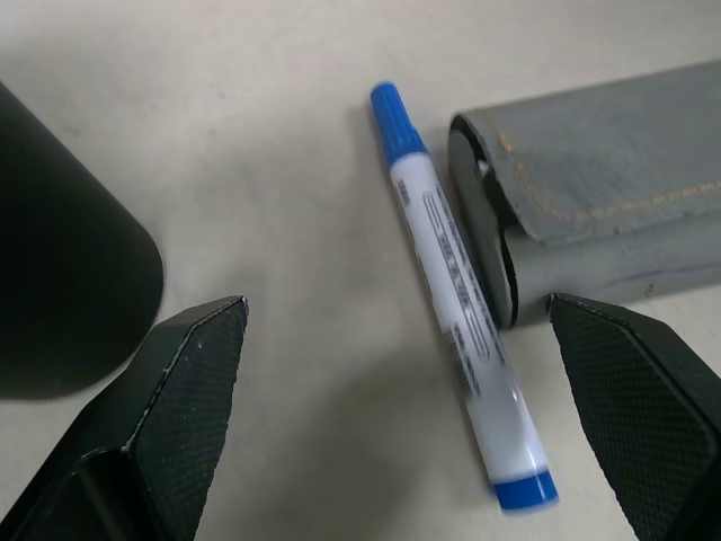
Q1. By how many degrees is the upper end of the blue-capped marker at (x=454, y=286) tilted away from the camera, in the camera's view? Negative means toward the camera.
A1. 20

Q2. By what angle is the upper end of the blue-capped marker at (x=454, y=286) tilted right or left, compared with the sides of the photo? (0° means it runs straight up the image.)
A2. 20 degrees left.

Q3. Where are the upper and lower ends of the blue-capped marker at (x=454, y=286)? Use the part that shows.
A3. (x=380, y=83) and (x=533, y=508)

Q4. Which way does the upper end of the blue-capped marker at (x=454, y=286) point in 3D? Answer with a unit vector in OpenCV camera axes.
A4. [-0.25, -0.90, 0.36]

